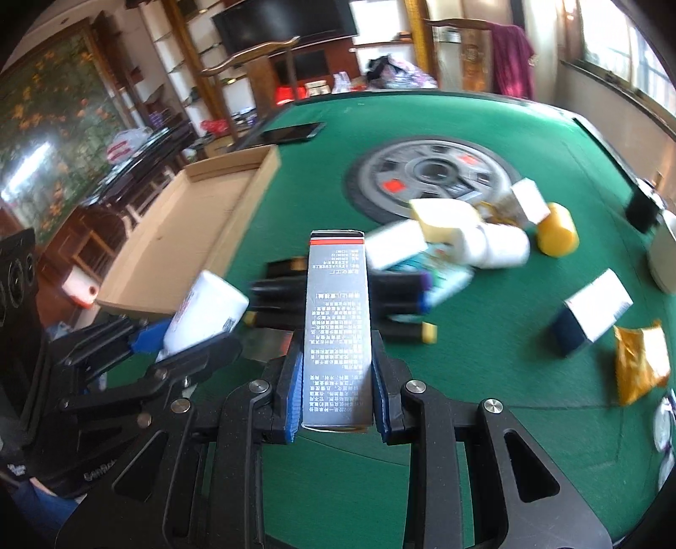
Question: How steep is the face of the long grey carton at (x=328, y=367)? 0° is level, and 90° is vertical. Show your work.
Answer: Normal (right, down, forward): [-0.04, -0.47, -0.88]
Up: [-0.21, -0.59, -0.78]
Result: 13°

